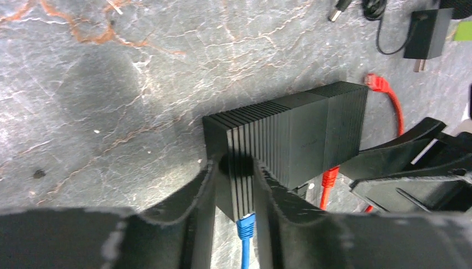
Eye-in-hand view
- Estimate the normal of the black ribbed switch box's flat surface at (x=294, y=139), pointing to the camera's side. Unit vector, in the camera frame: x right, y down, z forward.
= [0.56, 0.28, -0.78]
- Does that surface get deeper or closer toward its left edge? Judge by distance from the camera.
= closer
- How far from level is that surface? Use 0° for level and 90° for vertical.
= 1°
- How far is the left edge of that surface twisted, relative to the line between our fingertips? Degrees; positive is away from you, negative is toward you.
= -34
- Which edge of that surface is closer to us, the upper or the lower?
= upper
